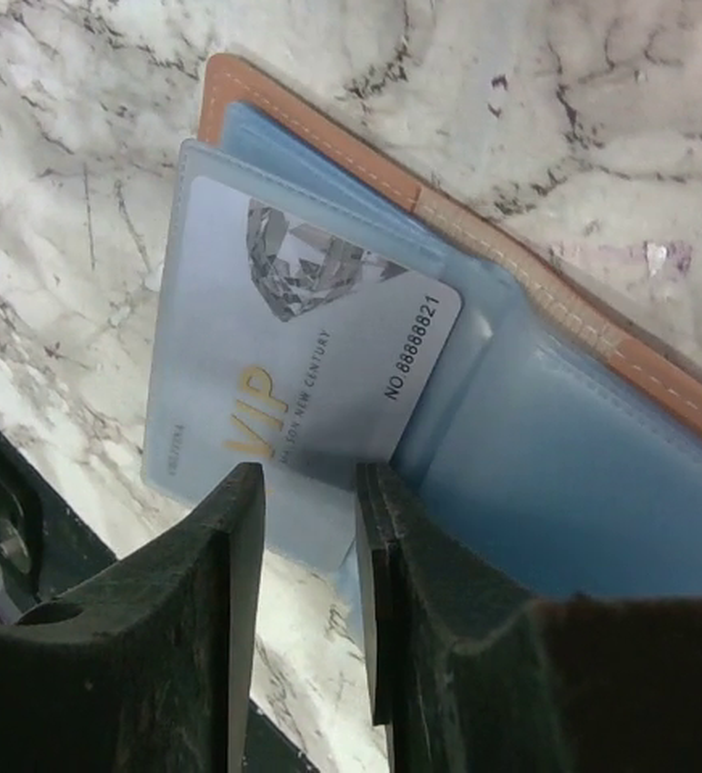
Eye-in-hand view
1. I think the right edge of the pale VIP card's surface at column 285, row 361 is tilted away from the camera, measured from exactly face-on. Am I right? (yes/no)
no
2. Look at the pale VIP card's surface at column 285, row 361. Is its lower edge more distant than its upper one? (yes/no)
yes
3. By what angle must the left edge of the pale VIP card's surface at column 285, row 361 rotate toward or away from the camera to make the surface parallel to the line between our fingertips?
turn it toward the camera by 26 deg
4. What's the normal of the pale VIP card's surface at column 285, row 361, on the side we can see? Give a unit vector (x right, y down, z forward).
x=-0.41, y=0.44, z=-0.80
